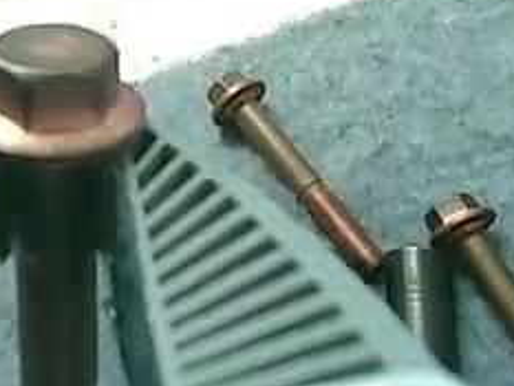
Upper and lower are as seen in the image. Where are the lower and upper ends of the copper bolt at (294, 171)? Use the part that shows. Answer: (378, 269) and (217, 79)
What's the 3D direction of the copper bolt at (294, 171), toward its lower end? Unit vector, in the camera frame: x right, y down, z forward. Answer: [0.60, 0.74, -0.31]
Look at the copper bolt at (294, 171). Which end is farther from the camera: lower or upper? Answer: Upper
